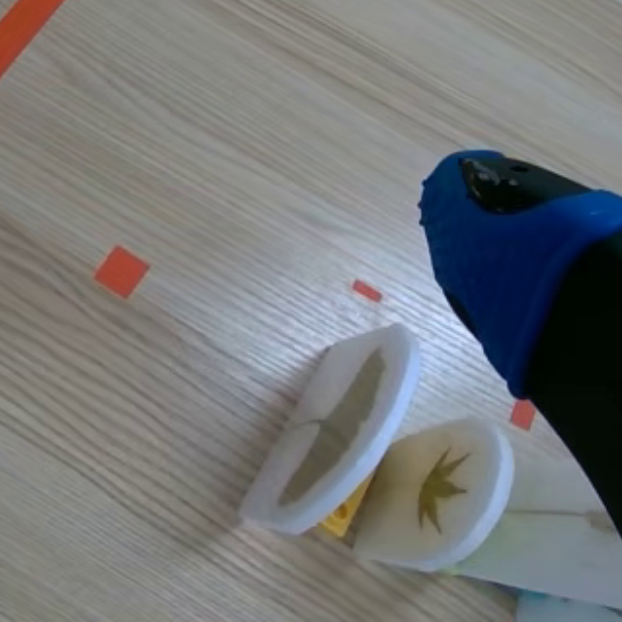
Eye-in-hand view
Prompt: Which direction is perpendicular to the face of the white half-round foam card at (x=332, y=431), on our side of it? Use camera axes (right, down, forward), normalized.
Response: [-0.79, -0.58, -0.22]

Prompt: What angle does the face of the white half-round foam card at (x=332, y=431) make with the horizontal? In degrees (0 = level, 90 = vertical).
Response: 86 deg

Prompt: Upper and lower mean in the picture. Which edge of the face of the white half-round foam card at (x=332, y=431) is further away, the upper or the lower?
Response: the upper edge

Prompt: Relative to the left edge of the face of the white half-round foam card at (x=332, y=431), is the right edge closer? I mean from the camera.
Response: yes

